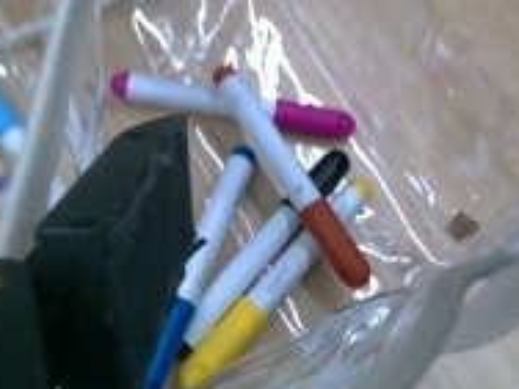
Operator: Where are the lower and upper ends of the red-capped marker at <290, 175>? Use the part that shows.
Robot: <362, 286> and <219, 67>
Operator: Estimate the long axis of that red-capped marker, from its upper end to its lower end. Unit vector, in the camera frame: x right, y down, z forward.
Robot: x=0.51, y=0.81, z=-0.30
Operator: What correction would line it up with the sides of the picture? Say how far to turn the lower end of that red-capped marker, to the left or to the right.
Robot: turn it to the left by 33 deg
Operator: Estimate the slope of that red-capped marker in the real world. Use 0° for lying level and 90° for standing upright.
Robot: 5 deg
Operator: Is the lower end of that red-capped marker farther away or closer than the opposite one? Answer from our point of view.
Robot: closer
